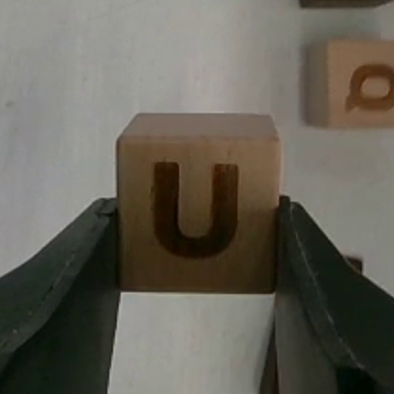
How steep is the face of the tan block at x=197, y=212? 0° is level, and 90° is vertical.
7 degrees.

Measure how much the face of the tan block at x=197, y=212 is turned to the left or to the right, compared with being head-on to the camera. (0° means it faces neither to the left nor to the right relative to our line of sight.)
Right by 1 degree.

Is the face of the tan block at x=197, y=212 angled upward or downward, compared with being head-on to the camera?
Down.

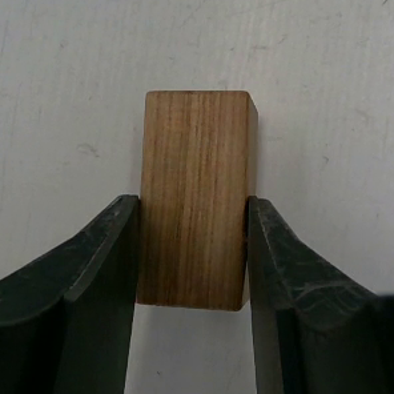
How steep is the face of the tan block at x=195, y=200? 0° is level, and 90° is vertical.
6 degrees.

